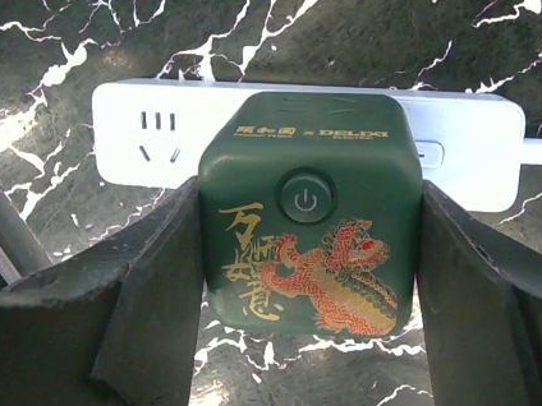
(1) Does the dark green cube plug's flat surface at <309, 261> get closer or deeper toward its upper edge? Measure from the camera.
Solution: closer
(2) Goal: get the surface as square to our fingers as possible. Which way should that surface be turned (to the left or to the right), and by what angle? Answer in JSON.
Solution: {"turn": "right", "degrees": 4}
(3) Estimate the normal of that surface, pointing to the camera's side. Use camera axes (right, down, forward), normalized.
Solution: (-0.15, 0.37, -0.92)
